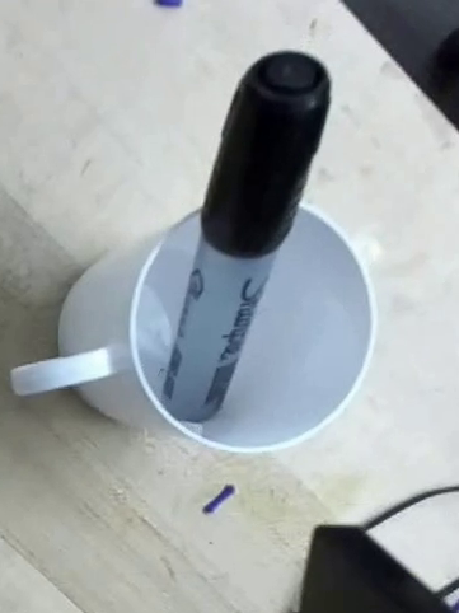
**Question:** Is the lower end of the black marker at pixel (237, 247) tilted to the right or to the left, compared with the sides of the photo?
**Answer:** Left.

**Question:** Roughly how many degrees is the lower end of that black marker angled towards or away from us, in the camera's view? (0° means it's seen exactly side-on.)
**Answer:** 47 deg away.

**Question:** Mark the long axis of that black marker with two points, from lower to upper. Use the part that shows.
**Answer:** (185, 422) and (295, 52)

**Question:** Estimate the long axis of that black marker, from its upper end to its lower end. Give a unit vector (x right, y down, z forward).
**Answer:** x=-0.17, y=0.65, z=0.74

